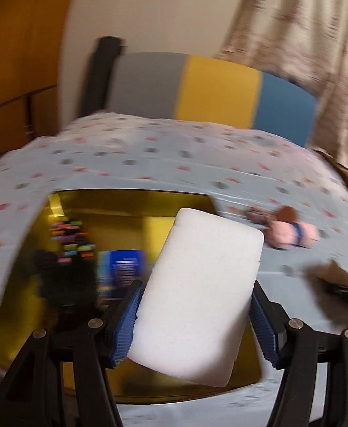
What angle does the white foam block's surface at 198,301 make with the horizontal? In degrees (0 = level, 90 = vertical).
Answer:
19 degrees.
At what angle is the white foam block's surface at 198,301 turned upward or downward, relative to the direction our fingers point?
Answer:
43 degrees upward.
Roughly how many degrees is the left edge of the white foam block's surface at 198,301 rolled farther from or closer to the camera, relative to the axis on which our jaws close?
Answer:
3 degrees closer to the camera.
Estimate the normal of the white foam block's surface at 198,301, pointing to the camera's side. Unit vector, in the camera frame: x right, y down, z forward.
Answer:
(-0.02, -0.54, -0.84)
